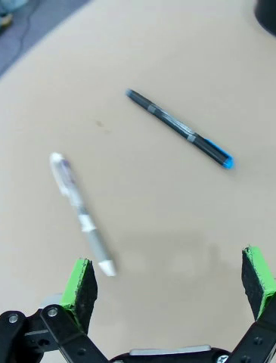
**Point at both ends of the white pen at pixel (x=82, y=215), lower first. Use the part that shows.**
(x=114, y=275) and (x=53, y=152)

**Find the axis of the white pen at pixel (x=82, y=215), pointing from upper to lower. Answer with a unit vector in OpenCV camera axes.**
(0.48, 0.83, -0.28)

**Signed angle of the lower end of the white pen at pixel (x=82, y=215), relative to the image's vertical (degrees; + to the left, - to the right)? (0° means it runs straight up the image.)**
-26

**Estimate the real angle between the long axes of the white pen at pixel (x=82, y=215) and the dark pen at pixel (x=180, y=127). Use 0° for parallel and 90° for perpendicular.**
20 degrees

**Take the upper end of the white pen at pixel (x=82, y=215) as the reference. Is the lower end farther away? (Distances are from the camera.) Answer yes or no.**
no

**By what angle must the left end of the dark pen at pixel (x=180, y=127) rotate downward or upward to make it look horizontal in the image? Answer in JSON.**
{"turn": "down", "degrees": 35}

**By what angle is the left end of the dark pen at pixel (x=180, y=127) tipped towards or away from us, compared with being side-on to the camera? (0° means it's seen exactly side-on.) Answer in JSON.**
{"direction": "away", "degrees": 17}

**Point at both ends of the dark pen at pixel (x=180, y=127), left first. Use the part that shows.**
(x=126, y=90) and (x=232, y=166)

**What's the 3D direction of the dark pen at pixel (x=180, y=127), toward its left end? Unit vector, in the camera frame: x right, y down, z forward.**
(-0.74, -0.61, 0.28)

